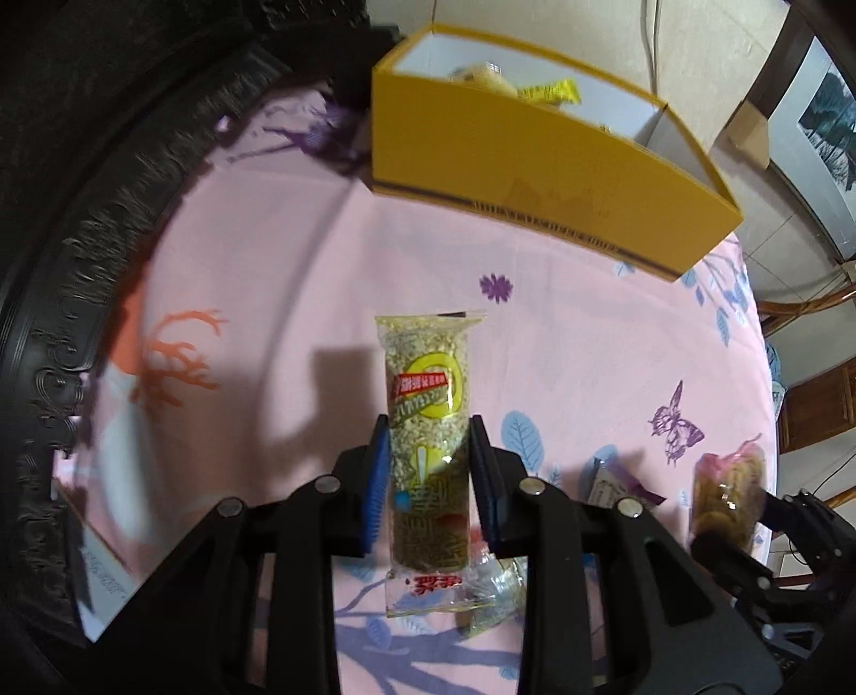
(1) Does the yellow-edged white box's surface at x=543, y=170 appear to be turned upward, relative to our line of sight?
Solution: No.
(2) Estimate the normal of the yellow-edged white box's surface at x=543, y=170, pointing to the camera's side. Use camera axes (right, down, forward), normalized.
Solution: x=-0.20, y=0.91, z=-0.35
